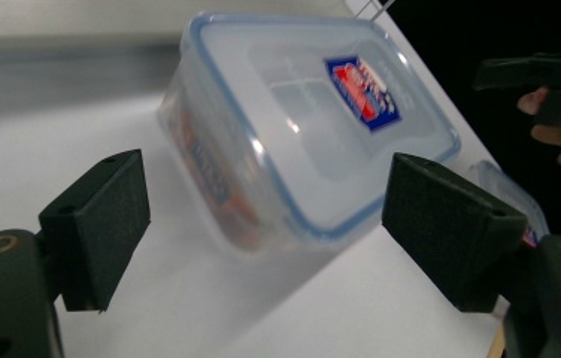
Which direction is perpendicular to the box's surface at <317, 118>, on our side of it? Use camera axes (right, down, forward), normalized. x=0.56, y=-0.40, z=-0.72
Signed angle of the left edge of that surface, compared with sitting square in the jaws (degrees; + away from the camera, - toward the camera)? -28
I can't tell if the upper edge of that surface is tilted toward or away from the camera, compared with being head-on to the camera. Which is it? away
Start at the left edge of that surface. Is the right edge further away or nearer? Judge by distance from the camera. further away
